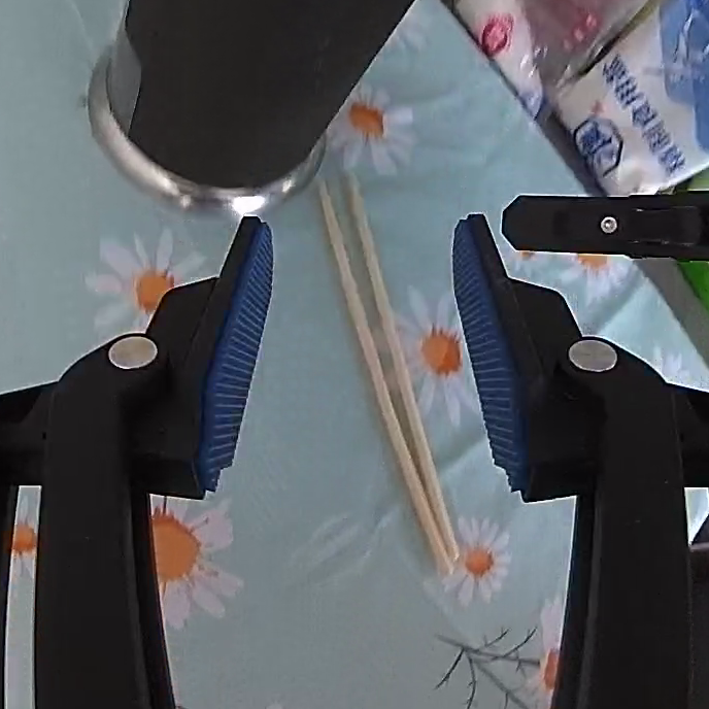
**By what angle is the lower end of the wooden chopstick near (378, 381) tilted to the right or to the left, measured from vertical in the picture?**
right by 18°

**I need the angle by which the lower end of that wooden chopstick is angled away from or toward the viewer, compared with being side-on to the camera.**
toward by 7°

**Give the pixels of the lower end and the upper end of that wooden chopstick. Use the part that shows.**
(443, 573) and (318, 183)

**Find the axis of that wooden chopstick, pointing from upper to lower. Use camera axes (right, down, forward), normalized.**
[0.28, 0.95, -0.16]

